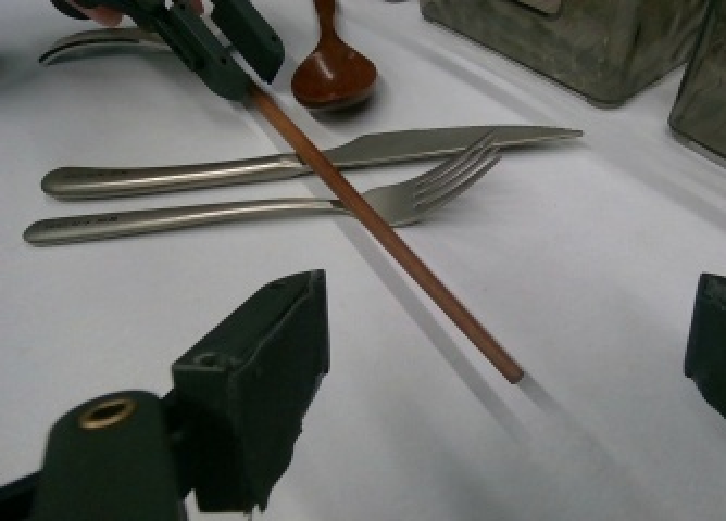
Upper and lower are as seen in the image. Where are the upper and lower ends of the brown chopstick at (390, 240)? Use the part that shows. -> (248, 87) and (519, 379)
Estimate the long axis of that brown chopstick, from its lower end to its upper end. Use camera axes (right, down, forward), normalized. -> [-0.51, -0.62, 0.60]
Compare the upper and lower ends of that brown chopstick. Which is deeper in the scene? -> Upper.
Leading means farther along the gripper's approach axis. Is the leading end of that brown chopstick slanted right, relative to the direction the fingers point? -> No.
